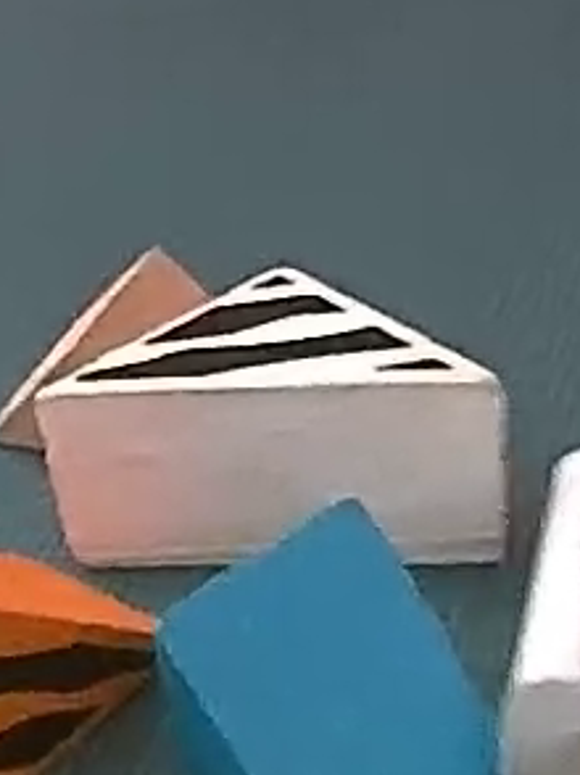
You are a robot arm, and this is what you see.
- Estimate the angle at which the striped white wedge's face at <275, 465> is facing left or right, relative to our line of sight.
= left by 5°
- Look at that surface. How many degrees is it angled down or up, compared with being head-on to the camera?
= down by 34°
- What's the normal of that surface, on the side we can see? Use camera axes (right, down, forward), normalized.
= (-0.06, 0.52, -0.85)
